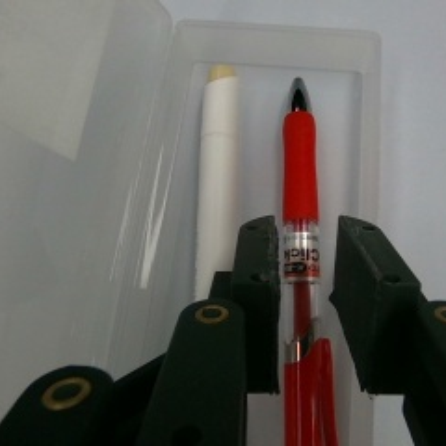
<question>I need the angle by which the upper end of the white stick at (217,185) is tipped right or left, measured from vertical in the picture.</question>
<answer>3° right</answer>
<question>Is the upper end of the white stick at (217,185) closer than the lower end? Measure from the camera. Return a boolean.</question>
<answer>False</answer>
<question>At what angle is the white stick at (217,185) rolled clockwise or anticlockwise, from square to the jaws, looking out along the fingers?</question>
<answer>1° clockwise</answer>
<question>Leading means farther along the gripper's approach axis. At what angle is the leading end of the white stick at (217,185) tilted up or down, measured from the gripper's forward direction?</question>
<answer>56° up</answer>
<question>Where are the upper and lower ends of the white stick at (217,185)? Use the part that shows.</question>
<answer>(223,65) and (212,300)</answer>
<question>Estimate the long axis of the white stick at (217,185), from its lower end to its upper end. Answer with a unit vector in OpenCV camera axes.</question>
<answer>[0.04, -0.96, 0.28]</answer>
